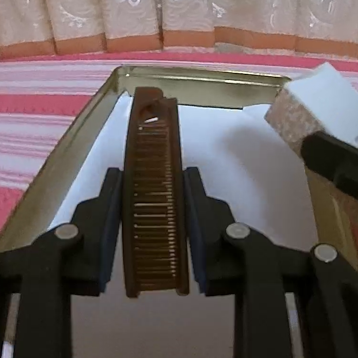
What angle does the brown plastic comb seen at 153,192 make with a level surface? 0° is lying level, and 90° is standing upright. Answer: 18°
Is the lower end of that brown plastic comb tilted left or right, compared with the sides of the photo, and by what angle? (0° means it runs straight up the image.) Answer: 1° right
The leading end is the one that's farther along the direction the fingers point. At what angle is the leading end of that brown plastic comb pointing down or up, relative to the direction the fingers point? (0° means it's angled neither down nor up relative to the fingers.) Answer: 33° up
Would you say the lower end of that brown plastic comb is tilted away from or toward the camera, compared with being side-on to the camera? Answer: toward
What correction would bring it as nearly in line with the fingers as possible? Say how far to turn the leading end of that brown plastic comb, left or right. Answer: turn it 1° right
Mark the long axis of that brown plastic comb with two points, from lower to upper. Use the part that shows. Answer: 156,297 and 151,87
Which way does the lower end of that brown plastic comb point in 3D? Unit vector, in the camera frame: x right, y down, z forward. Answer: (0.07, 0.90, -0.44)
